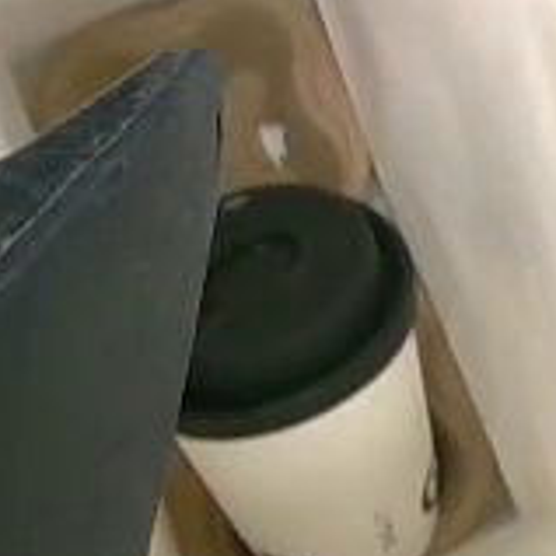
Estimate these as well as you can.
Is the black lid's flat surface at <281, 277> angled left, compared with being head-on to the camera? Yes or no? Yes
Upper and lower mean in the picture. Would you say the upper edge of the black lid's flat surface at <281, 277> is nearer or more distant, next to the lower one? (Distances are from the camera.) More distant
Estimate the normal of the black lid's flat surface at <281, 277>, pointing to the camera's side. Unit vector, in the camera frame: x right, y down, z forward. (-0.23, -0.69, -0.68)
